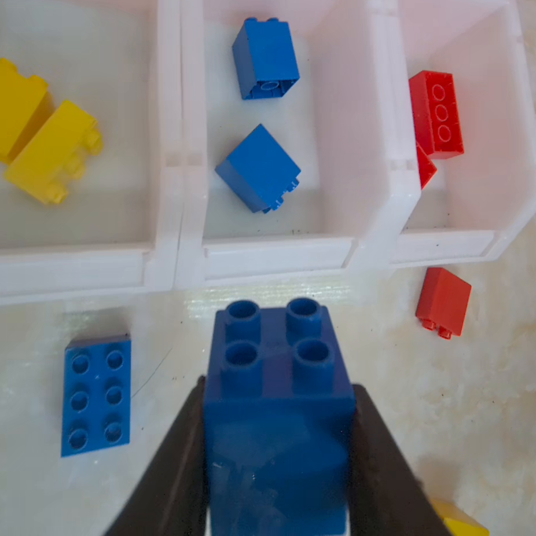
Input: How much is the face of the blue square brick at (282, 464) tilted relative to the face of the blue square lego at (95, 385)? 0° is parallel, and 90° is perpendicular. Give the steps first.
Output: Normal (right, down, forward): [0.05, 0.37, -0.93]
Other normal: [0.32, 0.00, -0.95]
Result: 26 degrees.
